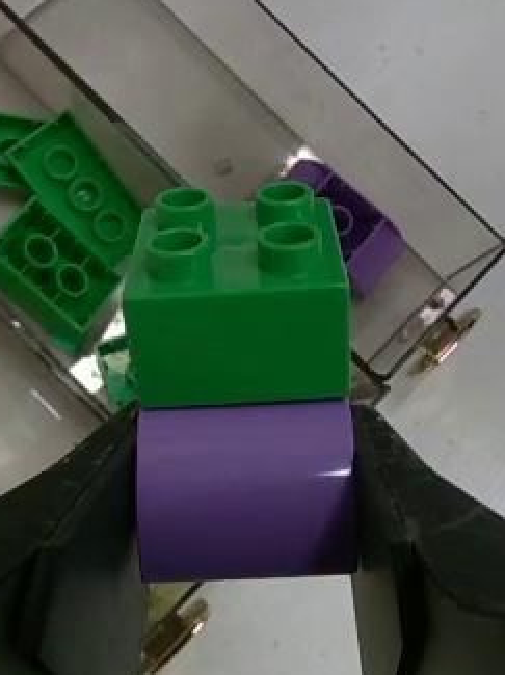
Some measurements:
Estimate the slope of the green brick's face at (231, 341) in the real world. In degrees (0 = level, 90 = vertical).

39°

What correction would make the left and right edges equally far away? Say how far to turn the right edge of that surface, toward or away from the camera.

Turn it away from the camera by 3°

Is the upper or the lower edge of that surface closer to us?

The upper edge

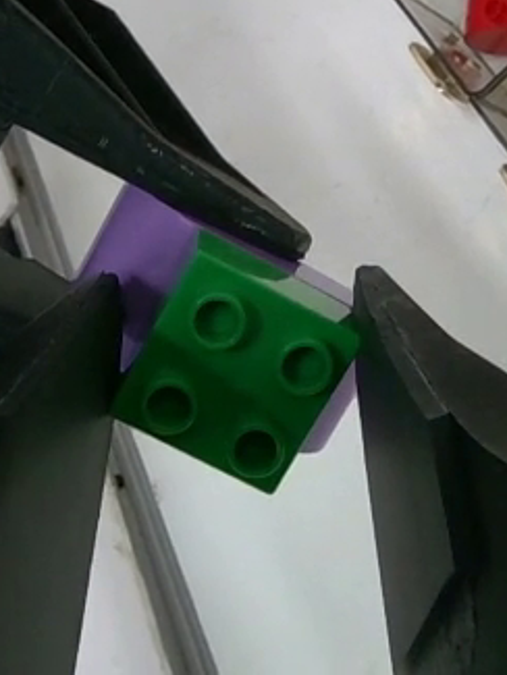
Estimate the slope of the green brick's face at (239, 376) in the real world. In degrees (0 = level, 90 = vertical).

49°

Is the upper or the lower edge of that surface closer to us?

The upper edge

